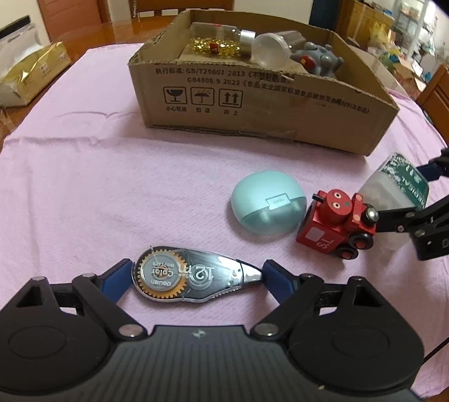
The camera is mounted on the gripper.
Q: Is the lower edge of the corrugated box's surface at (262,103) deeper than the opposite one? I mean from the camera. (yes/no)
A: Yes.
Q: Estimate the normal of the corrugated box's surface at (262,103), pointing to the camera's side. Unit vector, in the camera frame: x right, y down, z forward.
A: (-0.09, 0.86, -0.50)
